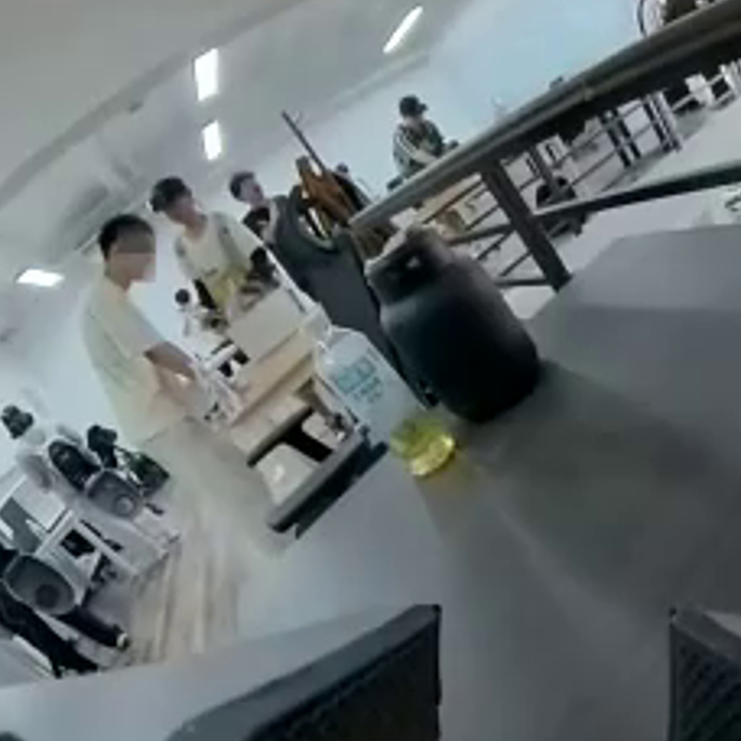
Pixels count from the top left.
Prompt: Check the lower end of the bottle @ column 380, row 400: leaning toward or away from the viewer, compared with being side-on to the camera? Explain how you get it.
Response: Ends: lower column 442, row 464; upper column 319, row 333
Axis, upper to lower (right, down, forward): (0.63, 0.70, 0.32)
Result: Away

